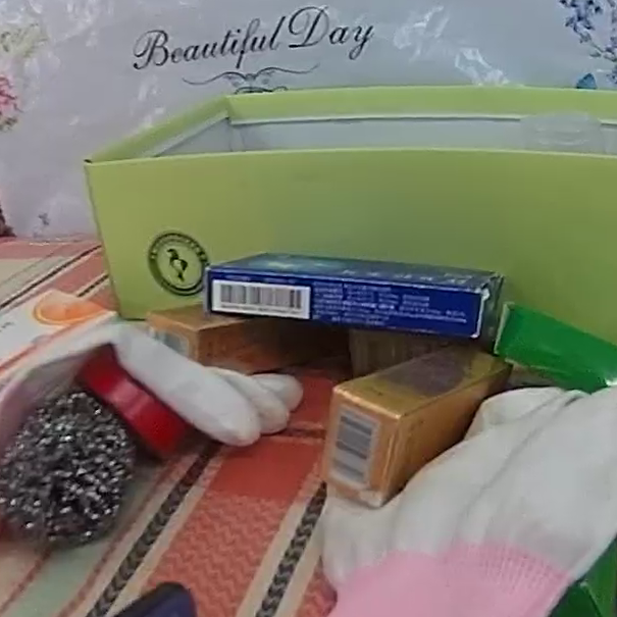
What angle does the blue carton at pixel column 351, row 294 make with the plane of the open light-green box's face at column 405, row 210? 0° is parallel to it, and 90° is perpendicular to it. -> 0°
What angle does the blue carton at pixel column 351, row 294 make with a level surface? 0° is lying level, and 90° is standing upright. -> 3°
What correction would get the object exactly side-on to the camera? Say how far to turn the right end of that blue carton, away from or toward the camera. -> Turn it away from the camera by 18°
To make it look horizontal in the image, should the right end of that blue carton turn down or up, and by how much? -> Turn it up by 6°
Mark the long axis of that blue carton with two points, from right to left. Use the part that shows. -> column 499, row 311 and column 202, row 280
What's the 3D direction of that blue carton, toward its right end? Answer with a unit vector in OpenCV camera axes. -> [0.93, 0.10, -0.34]
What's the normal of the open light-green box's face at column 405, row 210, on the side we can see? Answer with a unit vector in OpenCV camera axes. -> [-0.35, 0.45, -0.82]
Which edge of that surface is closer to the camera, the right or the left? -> The right edge
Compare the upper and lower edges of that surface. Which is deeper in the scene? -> The lower edge
